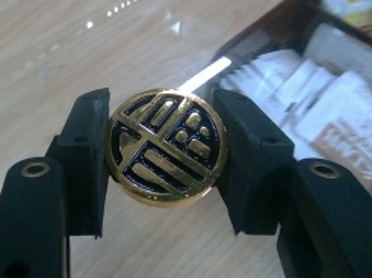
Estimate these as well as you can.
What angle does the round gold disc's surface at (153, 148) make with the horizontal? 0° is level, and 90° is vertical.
5°
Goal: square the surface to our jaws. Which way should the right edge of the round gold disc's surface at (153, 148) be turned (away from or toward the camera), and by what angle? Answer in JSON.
{"turn": "away", "degrees": 4}
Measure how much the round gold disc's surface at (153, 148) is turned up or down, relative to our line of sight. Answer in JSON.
{"direction": "up", "degrees": 20}
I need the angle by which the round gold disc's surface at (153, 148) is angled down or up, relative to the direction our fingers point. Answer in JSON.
{"direction": "up", "degrees": 45}
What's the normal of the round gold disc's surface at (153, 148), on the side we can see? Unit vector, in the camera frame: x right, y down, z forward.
[0.09, -0.38, -0.92]
